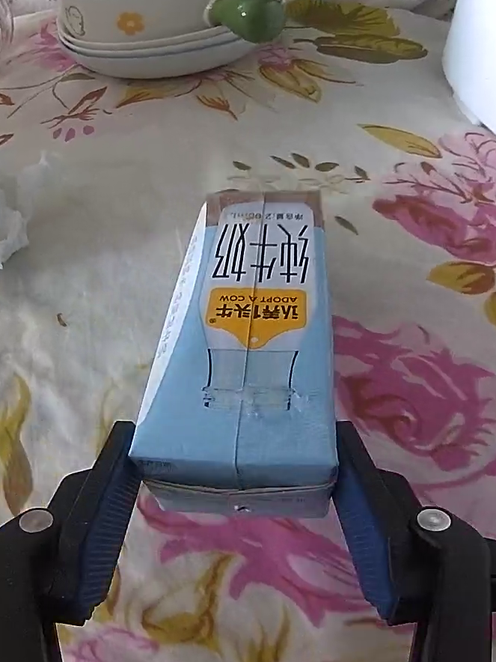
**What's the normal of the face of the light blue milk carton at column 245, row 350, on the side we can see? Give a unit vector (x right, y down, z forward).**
(-0.07, -0.57, -0.82)

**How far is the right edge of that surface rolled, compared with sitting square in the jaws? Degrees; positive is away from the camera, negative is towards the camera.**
-6

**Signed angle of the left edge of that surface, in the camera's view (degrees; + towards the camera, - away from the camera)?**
-5

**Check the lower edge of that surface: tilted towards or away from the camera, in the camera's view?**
towards the camera

